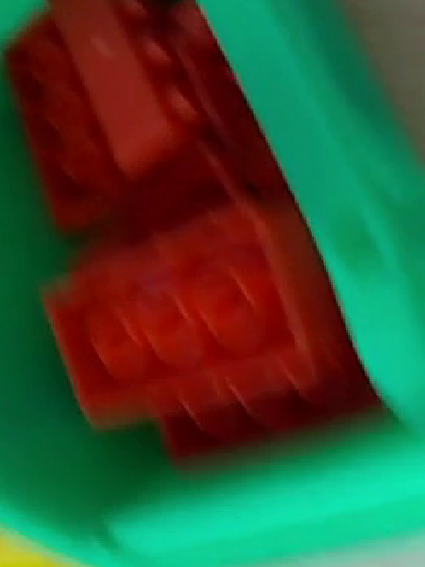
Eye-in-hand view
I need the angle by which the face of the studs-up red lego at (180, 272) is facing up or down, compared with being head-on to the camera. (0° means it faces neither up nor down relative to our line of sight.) Down by 9°
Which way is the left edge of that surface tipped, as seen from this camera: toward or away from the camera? Away
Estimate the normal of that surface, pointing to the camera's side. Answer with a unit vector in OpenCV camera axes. [-0.51, 0.15, -0.85]
